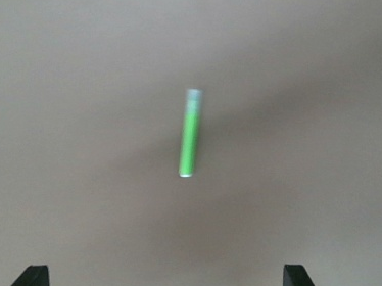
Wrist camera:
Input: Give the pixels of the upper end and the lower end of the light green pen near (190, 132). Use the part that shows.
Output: (195, 89) and (185, 176)
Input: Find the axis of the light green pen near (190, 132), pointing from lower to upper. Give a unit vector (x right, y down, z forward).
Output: [0.11, -0.93, -0.35]
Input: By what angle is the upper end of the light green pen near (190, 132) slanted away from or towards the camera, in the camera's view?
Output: 19° towards the camera
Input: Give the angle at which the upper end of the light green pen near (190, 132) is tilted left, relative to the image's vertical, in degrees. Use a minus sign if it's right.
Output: -6
